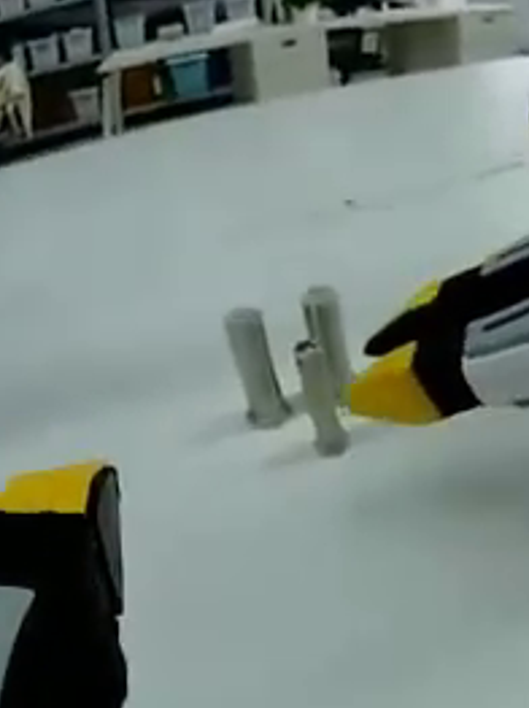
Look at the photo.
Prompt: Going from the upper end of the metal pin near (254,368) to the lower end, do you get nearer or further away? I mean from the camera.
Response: further away

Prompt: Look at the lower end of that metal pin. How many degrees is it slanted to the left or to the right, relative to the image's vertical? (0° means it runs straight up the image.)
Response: to the right by 16°

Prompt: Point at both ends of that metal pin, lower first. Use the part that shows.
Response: (272,426) and (239,308)

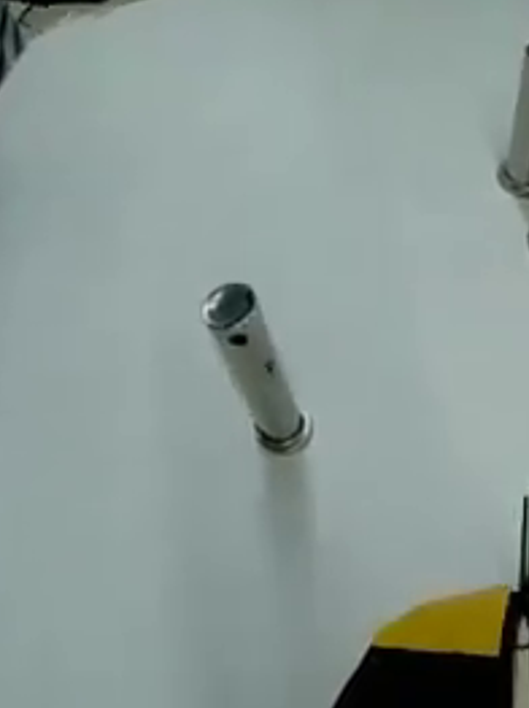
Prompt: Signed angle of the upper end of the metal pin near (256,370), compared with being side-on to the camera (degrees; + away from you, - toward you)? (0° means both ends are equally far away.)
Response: -55

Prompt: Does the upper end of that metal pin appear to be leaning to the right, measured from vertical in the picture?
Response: no

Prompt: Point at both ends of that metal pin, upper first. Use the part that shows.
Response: (220,287) and (296,452)

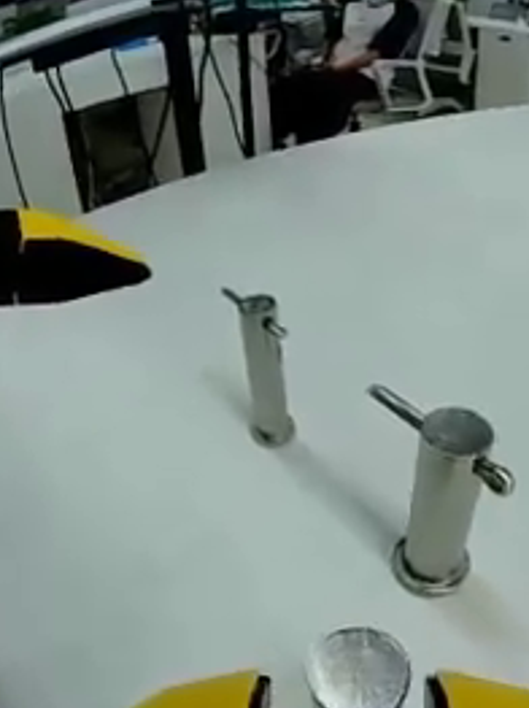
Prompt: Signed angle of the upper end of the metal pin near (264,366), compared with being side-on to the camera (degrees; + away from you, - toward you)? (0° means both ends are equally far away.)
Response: -38

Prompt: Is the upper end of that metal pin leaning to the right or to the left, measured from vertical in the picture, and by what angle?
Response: to the left by 7°

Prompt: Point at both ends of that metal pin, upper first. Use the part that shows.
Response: (255,286) and (274,446)

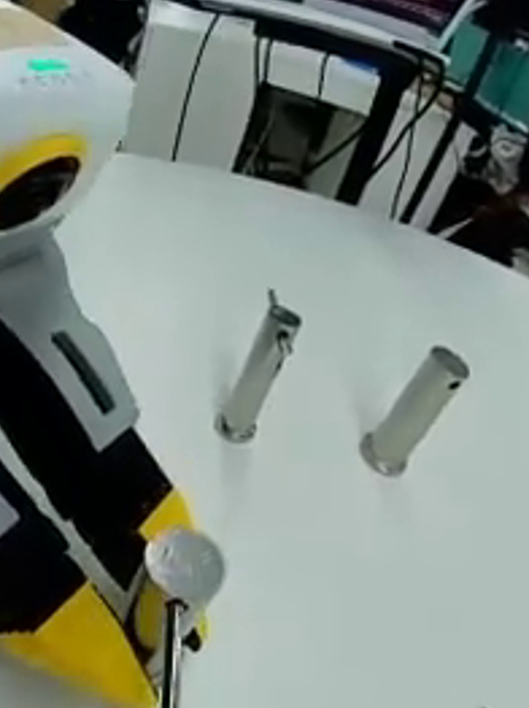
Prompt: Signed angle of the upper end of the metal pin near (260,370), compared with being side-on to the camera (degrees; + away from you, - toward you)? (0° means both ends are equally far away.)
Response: -37

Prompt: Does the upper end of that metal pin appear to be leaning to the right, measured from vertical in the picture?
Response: yes

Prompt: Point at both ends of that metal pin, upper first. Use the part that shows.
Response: (291,301) and (228,439)

